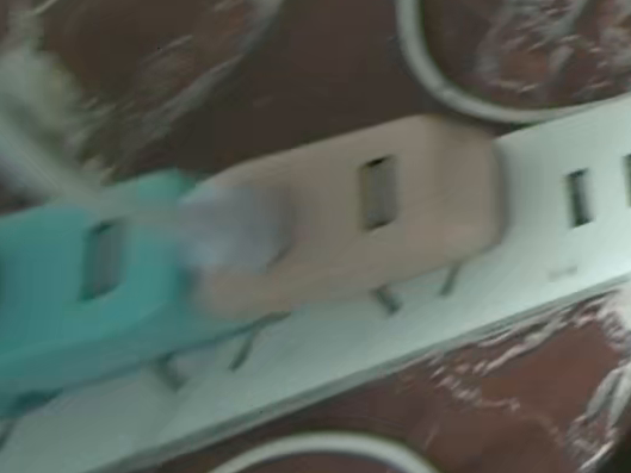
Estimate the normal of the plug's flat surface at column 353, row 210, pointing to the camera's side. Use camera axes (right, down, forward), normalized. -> (-0.36, -0.08, -0.93)
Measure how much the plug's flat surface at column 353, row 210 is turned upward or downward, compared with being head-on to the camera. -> up by 6 deg
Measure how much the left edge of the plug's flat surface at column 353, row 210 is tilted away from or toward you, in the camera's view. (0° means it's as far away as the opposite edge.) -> away by 20 deg
